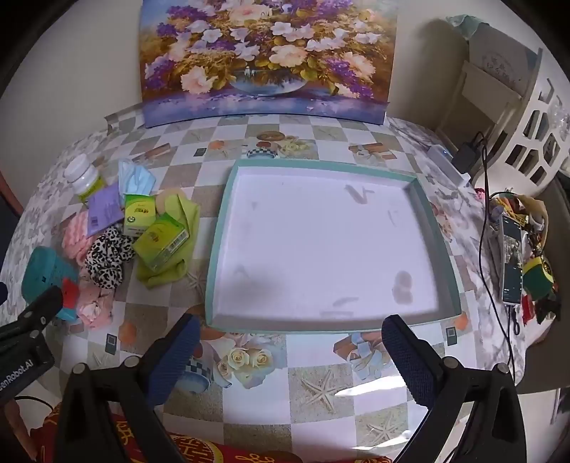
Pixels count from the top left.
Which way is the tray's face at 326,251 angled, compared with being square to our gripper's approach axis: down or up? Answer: Up.
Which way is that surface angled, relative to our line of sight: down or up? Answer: Up.
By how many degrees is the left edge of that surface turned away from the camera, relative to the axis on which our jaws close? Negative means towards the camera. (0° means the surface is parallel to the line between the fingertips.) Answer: -3
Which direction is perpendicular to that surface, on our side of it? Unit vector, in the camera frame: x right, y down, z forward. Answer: x=0.05, y=-0.55, z=-0.84
